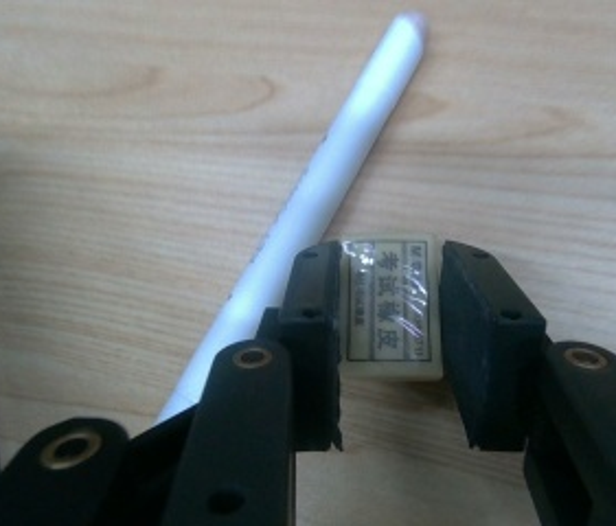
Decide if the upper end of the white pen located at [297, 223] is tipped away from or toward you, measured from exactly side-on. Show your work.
Ends: upper [427, 19]; lower [169, 425]
Axis, lower to upper (right, down, forward): (0.51, -0.84, 0.20)
Result: away
